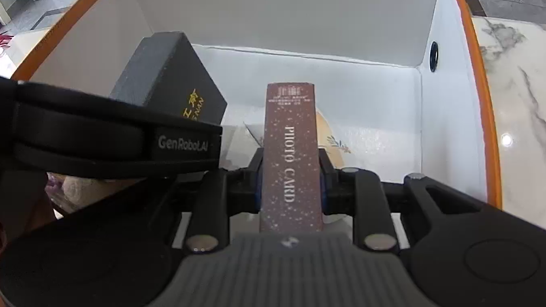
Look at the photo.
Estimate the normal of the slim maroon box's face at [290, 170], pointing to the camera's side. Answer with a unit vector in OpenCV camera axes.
x=-0.07, y=-0.52, z=-0.85
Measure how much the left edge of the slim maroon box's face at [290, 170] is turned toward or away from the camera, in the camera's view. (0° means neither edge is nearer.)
2° away
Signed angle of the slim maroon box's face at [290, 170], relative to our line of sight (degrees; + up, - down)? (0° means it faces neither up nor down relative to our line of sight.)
28
